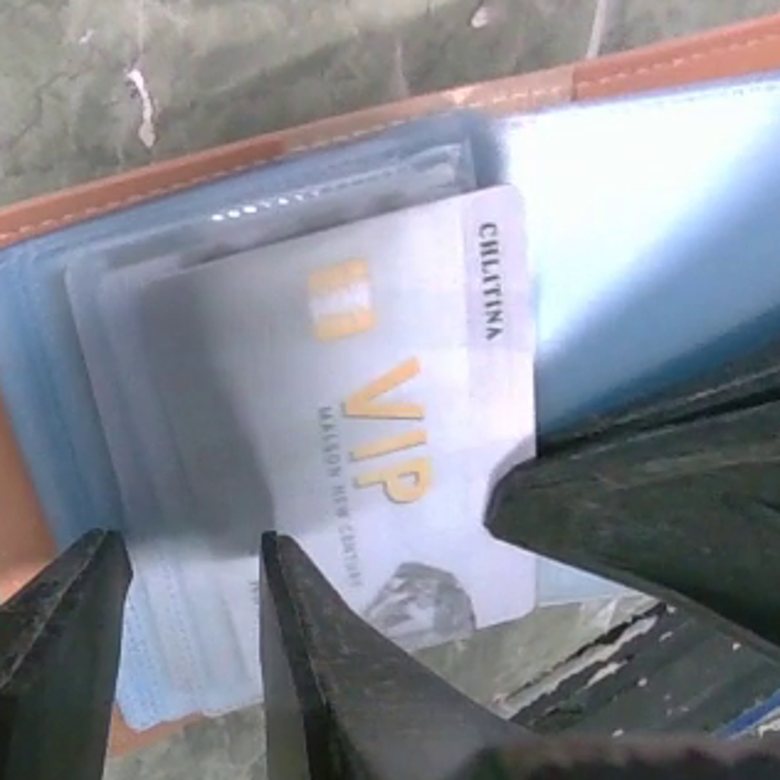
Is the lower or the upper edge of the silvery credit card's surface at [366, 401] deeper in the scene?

The lower edge

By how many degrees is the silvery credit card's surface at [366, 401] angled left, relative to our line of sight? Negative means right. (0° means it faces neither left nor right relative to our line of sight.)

-16

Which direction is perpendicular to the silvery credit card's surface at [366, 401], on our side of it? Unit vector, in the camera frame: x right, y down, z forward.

x=0.25, y=0.51, z=-0.82

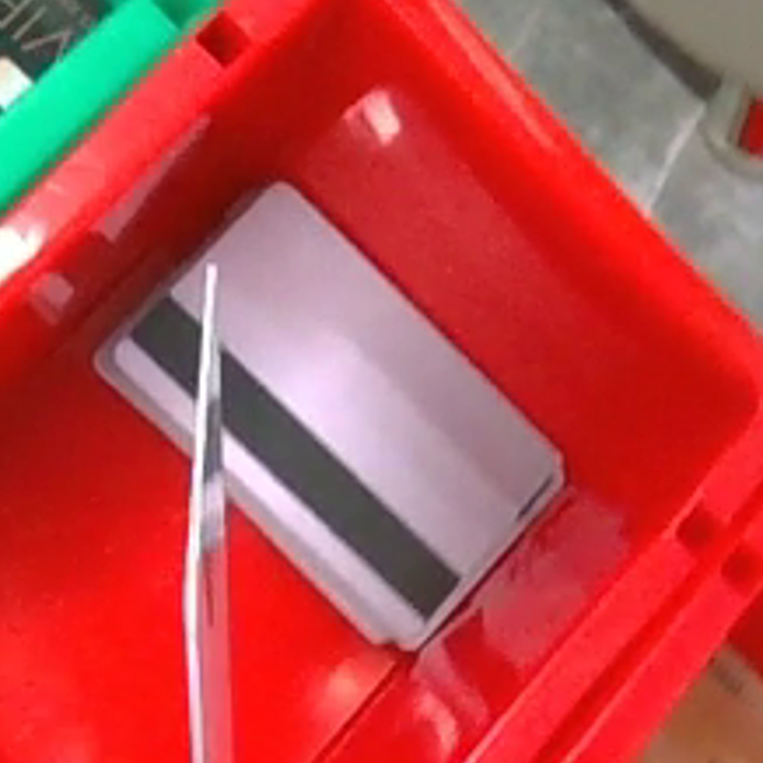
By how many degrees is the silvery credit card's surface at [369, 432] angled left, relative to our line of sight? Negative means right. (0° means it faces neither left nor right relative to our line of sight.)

-15

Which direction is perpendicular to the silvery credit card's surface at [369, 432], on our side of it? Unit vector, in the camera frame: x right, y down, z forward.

x=0.26, y=-0.20, z=-0.94

